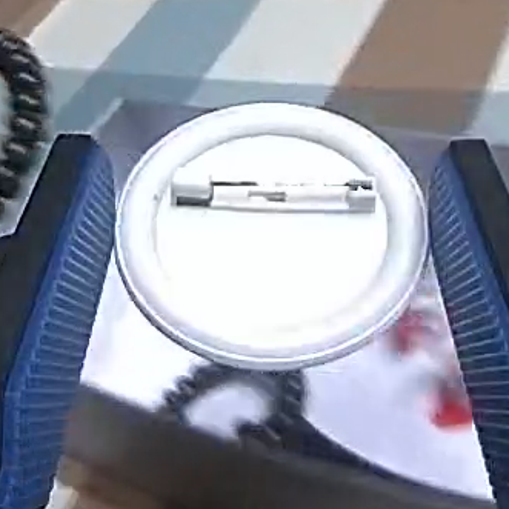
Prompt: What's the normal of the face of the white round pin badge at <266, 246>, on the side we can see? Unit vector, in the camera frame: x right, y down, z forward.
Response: (-0.02, -0.42, -0.91)

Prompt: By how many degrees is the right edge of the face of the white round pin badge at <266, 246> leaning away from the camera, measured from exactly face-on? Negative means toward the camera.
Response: -1

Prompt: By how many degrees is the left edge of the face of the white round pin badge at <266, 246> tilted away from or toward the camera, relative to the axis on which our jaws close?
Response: 0°

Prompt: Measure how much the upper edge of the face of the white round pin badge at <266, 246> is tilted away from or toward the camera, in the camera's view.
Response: 25° away

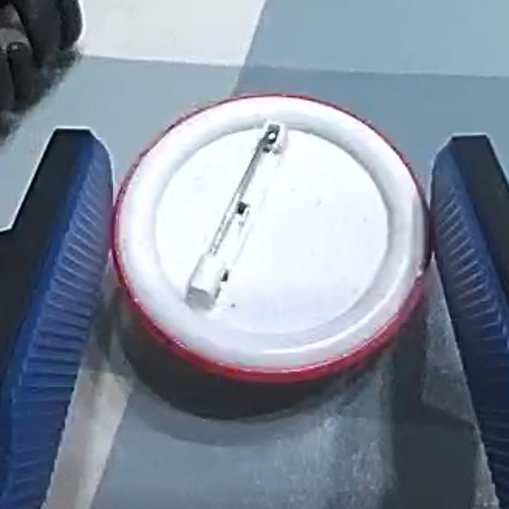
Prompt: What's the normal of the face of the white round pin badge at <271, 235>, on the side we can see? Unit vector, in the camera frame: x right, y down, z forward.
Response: (-0.08, -0.33, -0.94)

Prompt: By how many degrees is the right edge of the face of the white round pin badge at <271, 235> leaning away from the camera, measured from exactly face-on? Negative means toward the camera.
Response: -4

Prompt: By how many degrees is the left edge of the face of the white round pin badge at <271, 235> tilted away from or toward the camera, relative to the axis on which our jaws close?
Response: 4° away

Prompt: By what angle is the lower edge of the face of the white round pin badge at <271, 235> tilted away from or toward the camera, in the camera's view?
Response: 21° toward

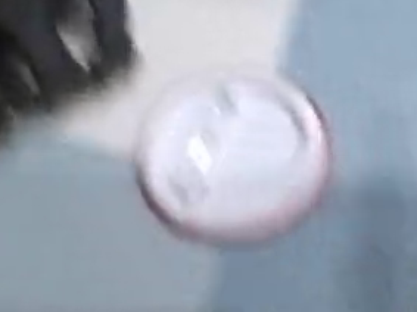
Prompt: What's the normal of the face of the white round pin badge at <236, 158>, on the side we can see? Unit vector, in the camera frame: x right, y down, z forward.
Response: (-0.27, -0.39, -0.88)

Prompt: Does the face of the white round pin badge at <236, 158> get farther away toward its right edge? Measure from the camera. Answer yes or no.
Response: No

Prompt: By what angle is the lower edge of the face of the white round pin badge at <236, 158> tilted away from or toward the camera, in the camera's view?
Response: 24° toward

